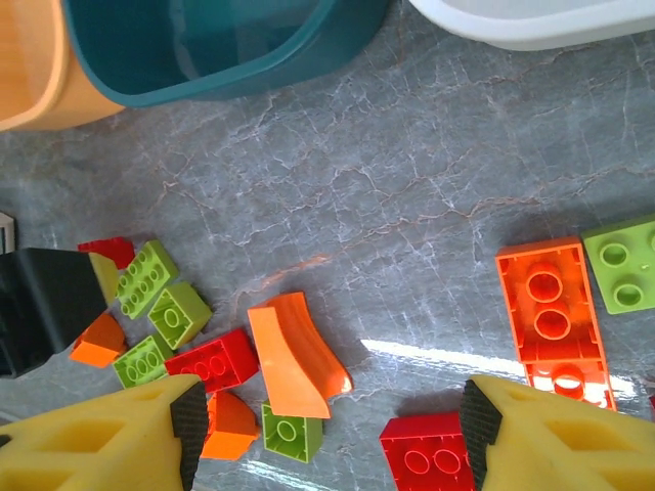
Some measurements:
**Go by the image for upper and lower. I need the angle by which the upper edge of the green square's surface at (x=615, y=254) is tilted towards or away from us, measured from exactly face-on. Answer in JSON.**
{"direction": "towards", "degrees": 8}

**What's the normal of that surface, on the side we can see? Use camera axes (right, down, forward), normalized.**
[-0.46, 0.11, -0.88]

